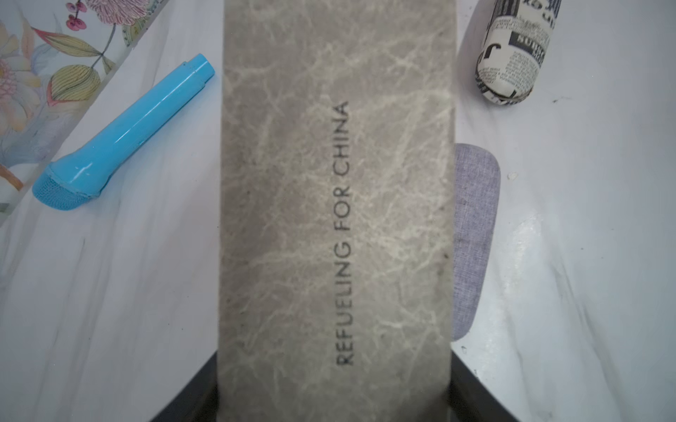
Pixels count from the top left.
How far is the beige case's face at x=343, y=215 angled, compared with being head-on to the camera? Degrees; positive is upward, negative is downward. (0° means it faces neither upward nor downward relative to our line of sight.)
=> -3
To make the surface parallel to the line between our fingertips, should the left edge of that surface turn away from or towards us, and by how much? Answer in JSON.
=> {"turn": "towards", "degrees": 1}
